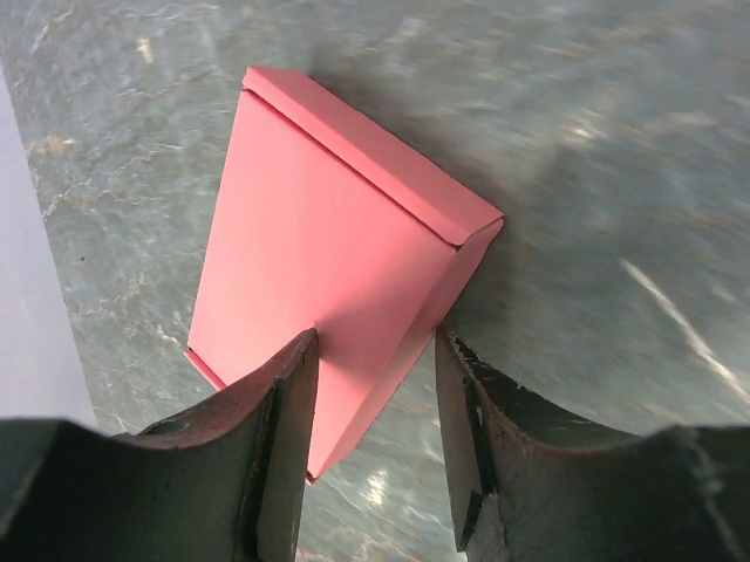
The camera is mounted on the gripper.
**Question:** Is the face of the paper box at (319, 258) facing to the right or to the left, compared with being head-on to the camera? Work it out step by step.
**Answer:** Normal (right, down, forward): [-0.61, 0.29, -0.74]
Result: Left

